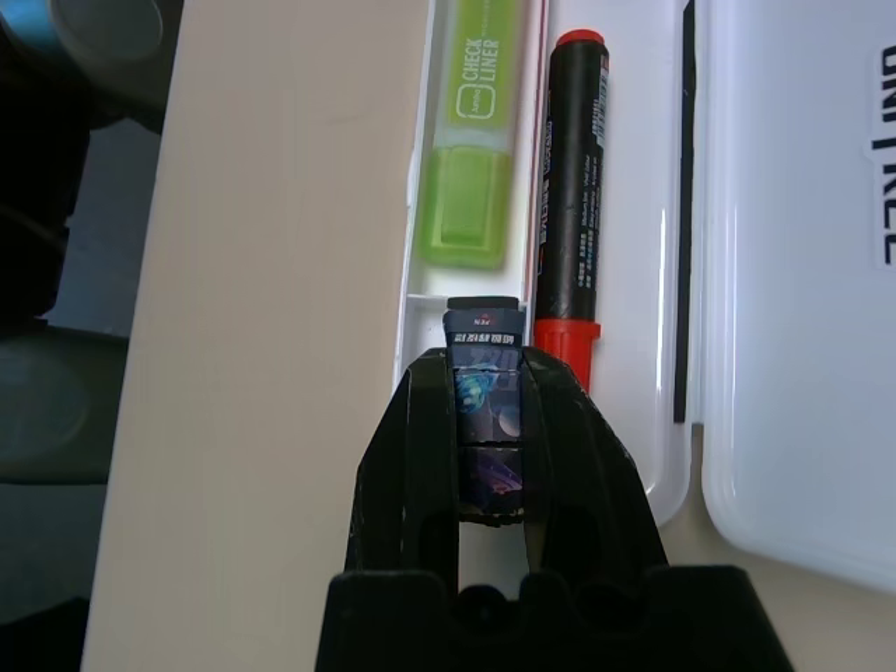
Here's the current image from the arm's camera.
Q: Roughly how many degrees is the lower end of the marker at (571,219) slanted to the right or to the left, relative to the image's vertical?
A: 3° left.
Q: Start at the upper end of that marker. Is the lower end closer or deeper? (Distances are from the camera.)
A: Closer.
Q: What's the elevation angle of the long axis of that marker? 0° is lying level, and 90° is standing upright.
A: 0°.
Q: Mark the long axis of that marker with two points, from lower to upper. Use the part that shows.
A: (562,388) and (580,29)
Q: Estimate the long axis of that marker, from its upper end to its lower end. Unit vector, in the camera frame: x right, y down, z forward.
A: x=-0.08, y=0.99, z=-0.12
